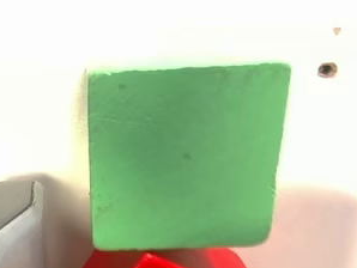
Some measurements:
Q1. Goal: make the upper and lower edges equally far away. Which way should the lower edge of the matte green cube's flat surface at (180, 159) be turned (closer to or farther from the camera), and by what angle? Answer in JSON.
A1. {"turn": "closer", "degrees": 14}

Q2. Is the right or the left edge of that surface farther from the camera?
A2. The right edge

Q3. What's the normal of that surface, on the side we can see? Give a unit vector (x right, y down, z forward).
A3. [0.17, 0.19, -0.97]

